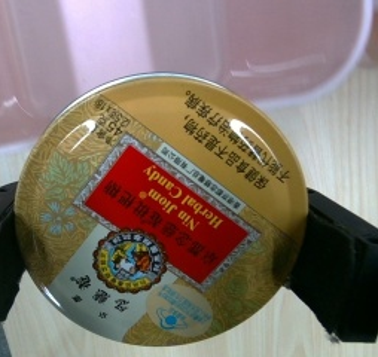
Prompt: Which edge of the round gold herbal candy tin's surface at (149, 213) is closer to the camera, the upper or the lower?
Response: Upper.

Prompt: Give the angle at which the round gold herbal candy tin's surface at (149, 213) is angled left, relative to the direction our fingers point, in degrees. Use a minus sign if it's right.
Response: 2

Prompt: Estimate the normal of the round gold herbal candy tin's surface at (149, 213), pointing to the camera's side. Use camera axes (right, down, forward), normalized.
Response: (0.16, 0.27, -0.95)

